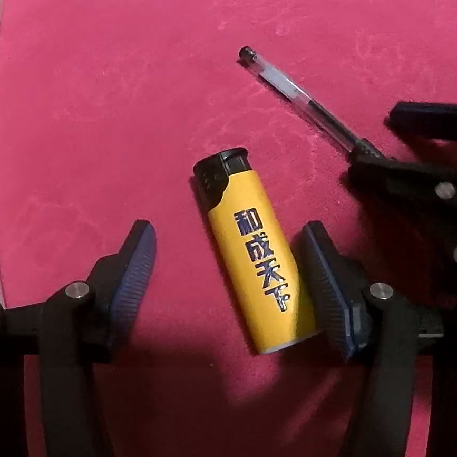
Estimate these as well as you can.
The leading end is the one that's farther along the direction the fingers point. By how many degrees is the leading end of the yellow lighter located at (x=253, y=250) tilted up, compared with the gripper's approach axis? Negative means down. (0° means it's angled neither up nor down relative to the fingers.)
41
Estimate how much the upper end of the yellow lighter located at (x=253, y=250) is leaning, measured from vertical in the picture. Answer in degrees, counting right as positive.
-21
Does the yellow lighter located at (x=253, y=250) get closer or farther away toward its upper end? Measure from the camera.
Farther away
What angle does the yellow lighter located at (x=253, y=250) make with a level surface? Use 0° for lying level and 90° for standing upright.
0 degrees
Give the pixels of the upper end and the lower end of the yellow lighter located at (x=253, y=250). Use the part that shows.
(x=216, y=153) and (x=291, y=345)
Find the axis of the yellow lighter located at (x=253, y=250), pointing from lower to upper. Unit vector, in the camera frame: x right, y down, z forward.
x=-0.32, y=-0.89, z=0.32
